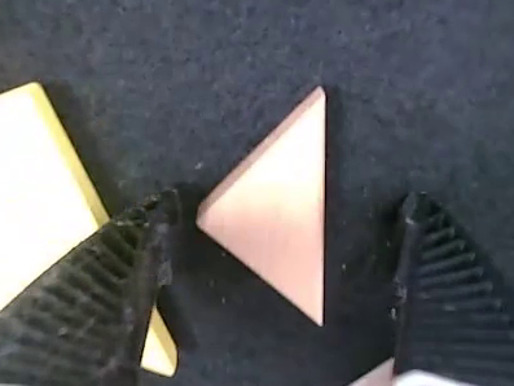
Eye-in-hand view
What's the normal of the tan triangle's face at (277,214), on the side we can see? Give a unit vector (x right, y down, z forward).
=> (0.05, 0.48, -0.87)
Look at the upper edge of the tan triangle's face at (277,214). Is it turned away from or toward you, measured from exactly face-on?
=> Toward.
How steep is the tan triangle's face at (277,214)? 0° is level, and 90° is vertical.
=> 2°.
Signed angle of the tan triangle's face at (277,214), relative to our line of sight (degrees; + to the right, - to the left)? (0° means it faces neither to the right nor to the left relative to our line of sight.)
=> 6
